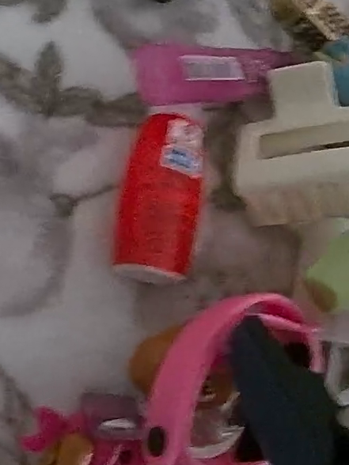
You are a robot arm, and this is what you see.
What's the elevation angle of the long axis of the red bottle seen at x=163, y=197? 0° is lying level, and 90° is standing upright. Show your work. Ends: upper x=178, y=112; lower x=146, y=282
Axis, lower to upper (right, down, forward): (0.18, -0.97, 0.18)
Up: (0.31, -0.15, -0.94)
Result: 2 degrees
